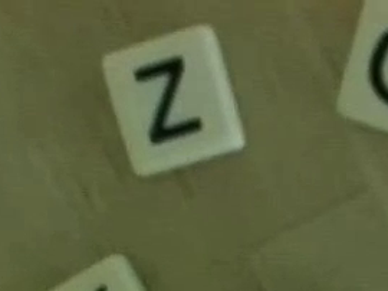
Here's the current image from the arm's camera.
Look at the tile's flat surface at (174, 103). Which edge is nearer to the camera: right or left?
right
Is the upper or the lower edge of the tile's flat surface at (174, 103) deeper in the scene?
upper
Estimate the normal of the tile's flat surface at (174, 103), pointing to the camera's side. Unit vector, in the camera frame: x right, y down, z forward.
(-0.35, -0.12, -0.93)
